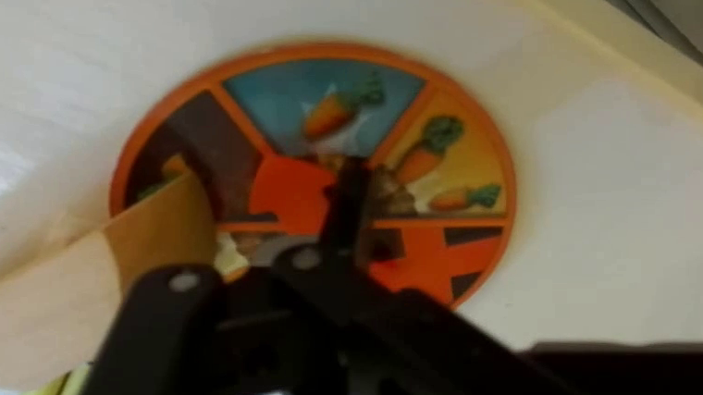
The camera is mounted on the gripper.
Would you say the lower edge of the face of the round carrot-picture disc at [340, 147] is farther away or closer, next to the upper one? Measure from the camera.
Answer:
Farther away
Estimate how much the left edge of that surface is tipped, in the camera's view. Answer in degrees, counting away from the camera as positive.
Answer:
-3
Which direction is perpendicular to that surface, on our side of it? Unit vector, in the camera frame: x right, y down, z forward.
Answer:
(0.06, 0.64, -0.77)
